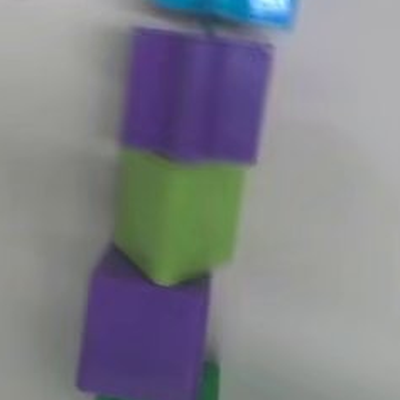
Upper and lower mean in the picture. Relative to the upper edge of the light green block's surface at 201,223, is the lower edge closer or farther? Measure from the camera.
farther
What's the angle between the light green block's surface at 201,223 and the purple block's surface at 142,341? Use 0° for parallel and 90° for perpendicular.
42°
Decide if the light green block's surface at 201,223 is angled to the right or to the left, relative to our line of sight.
to the right
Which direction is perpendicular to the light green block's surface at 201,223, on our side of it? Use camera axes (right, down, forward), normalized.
(0.63, 0.34, -0.69)
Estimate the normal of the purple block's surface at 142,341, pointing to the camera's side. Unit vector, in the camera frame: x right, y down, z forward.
(-0.02, 0.21, -0.98)
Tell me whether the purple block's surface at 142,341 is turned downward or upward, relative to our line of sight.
downward
